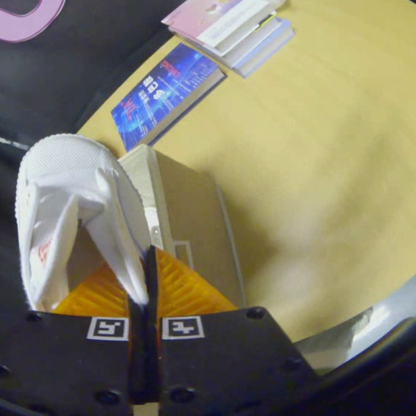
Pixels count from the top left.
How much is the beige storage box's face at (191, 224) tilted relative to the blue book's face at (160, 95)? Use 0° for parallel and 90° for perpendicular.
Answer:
87 deg
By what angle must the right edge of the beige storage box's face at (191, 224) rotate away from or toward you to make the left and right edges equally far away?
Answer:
Turn it 63 deg toward me
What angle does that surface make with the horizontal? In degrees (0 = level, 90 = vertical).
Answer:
87 deg
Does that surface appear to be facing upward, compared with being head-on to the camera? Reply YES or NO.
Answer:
YES
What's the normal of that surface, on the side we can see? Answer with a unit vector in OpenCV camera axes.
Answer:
(0.88, -0.31, -0.36)
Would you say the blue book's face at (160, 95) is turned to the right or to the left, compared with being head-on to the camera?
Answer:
Left
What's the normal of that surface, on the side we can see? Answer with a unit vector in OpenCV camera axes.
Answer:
(-0.47, -0.14, -0.87)
